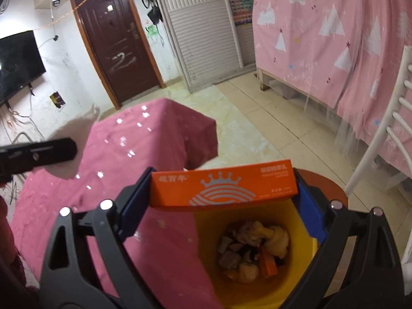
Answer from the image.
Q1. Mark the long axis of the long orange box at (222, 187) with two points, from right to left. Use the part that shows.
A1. (295, 175) and (149, 190)

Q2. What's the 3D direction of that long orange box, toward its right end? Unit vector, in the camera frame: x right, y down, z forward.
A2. (0.99, -0.10, -0.13)

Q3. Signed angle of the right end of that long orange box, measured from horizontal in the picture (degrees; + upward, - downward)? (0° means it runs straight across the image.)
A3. 6

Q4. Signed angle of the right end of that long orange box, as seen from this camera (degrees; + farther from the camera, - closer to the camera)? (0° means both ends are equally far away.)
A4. -4

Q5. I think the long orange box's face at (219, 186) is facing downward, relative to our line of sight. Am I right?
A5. No.

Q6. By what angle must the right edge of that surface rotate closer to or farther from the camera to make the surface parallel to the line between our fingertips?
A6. Turn it farther from the camera by 5 degrees.

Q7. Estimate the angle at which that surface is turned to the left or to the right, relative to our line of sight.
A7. To the left by 6 degrees.

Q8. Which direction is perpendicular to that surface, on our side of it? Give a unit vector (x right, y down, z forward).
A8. (-0.17, -0.38, -0.91)

